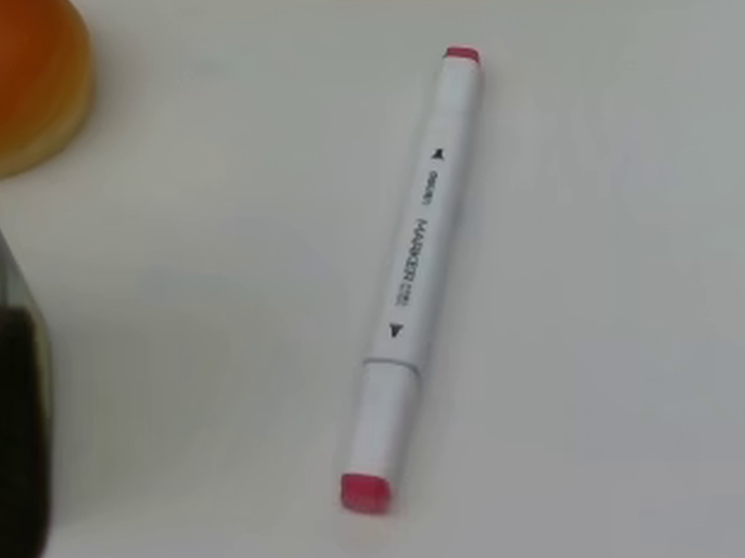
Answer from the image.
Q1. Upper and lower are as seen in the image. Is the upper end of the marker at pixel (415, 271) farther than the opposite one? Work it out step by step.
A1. Ends: upper (466, 48); lower (360, 512)
Axis, lower to upper (right, down, forward): x=0.21, y=-0.82, z=0.54
Result: yes

